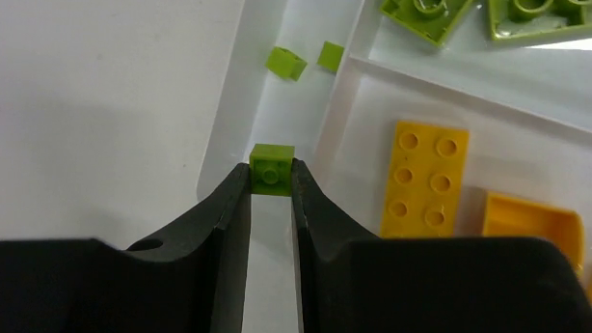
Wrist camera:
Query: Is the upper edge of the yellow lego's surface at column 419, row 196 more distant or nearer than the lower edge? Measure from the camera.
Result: Nearer
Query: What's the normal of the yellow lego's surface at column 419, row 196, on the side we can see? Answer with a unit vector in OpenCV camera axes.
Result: [-0.40, 0.17, -0.90]
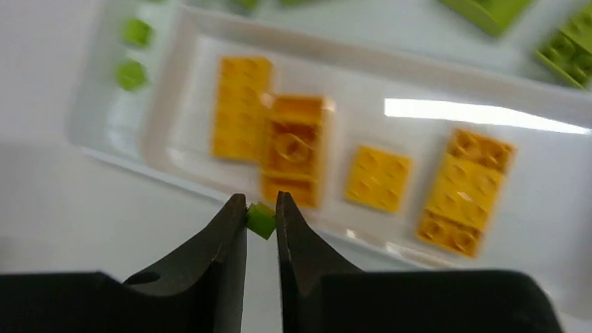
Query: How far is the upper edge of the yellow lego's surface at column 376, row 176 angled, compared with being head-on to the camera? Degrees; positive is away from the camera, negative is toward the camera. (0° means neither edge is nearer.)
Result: 4
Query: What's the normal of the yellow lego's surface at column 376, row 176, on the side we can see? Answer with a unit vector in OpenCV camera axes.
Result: [-0.28, -0.10, -0.95]
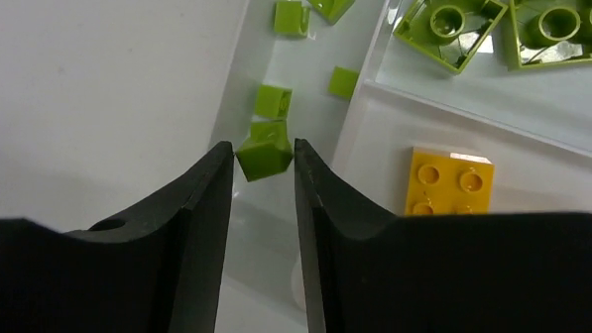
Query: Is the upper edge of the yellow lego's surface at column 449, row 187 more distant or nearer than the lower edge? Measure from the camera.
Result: Nearer
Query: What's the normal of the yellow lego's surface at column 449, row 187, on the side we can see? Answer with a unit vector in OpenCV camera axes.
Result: [-0.33, 0.12, -0.94]
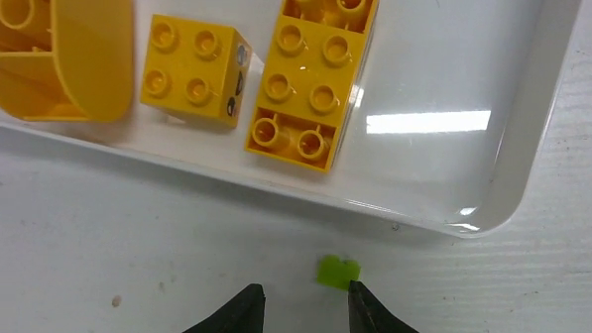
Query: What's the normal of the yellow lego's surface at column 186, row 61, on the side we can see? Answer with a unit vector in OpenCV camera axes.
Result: [-0.17, -0.06, -0.98]
